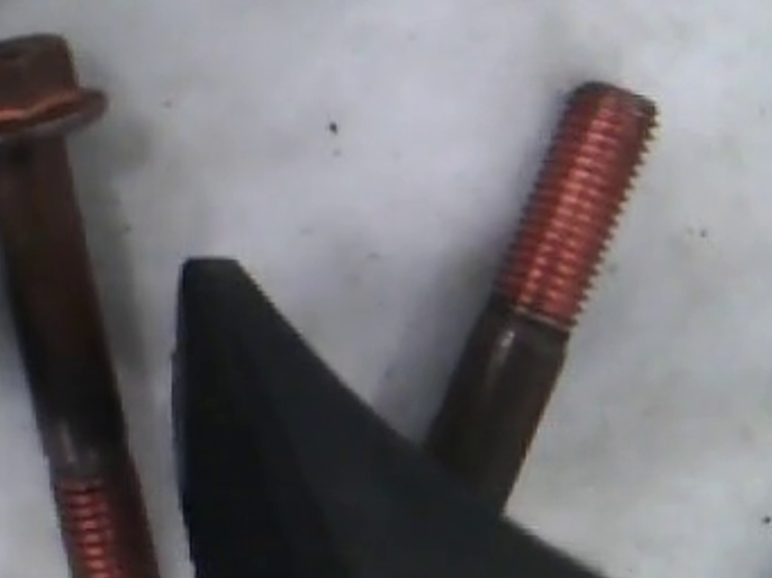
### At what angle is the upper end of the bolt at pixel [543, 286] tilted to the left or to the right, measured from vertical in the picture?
to the right by 22 degrees

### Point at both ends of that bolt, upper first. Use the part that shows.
[622, 89] and [463, 489]

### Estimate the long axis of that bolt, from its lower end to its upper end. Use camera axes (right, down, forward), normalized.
(0.39, -0.92, -0.03)

